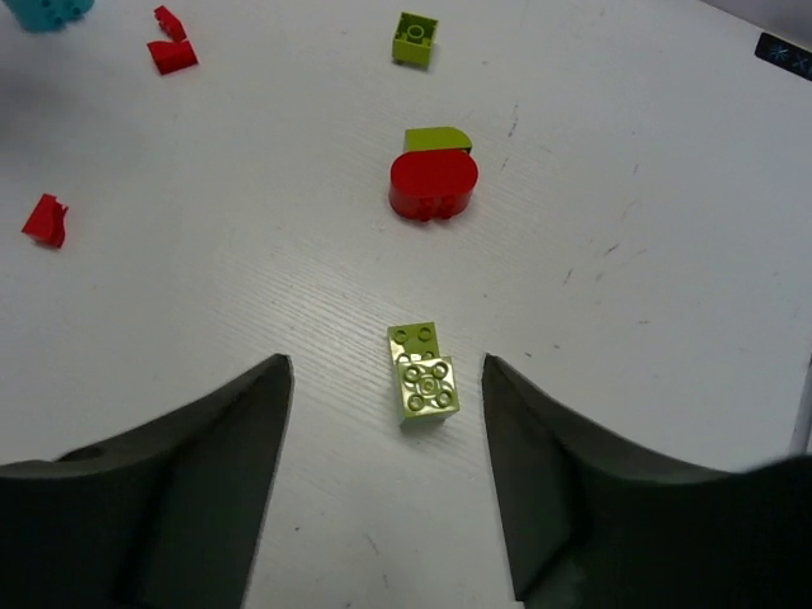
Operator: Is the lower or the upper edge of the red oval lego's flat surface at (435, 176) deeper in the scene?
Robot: Upper.
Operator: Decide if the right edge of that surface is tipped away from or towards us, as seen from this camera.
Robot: Away.
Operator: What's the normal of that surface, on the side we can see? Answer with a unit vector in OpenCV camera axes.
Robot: [0.07, -0.28, -0.96]
